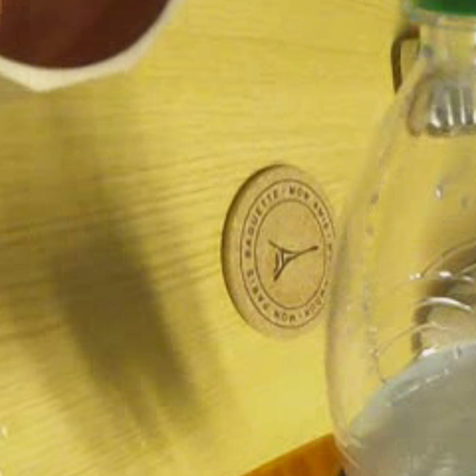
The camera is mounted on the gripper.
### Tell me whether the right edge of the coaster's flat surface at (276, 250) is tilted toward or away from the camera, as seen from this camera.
away from the camera

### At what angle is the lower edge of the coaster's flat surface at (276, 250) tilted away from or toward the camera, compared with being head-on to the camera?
toward the camera by 7°

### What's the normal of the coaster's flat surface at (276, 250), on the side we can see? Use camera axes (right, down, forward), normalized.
(0.68, -0.09, -0.73)

